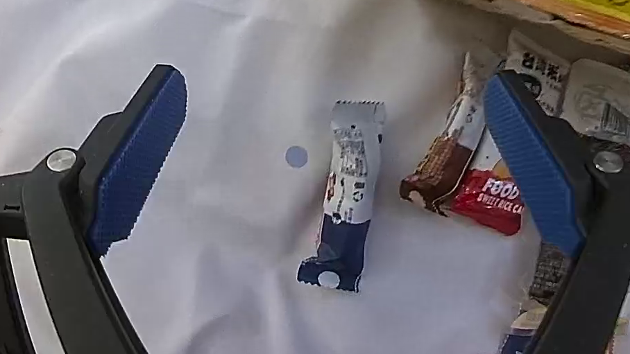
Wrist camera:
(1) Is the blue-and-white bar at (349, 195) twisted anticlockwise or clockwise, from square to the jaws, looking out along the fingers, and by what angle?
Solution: Clockwise by 10 degrees.
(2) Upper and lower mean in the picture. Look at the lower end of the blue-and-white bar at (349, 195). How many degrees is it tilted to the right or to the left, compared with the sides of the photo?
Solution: To the left by 9 degrees.
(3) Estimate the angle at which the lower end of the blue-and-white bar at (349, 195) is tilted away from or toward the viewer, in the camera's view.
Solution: Away from the viewer by 11 degrees.
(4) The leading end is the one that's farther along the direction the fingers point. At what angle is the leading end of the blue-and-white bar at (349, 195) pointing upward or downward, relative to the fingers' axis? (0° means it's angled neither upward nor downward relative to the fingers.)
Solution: Upward by 53 degrees.
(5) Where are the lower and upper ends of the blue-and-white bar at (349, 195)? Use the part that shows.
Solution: (334, 289) and (363, 100)
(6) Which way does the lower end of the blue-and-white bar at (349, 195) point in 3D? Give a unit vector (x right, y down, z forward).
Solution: (-0.15, 0.98, 0.14)
